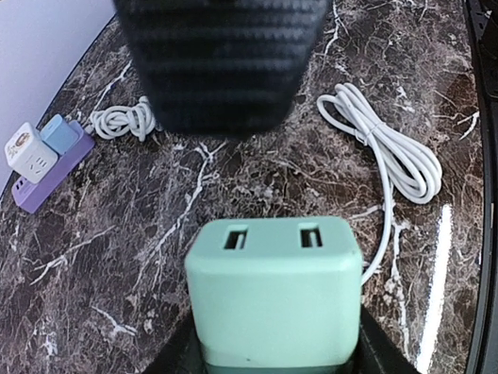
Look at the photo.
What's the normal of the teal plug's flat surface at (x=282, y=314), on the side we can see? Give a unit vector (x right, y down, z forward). [-0.09, 0.28, -0.96]
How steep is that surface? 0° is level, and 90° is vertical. 40 degrees
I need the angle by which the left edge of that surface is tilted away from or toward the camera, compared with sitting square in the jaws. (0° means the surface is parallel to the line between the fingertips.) 1 degree away
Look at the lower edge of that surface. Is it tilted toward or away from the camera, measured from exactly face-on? away
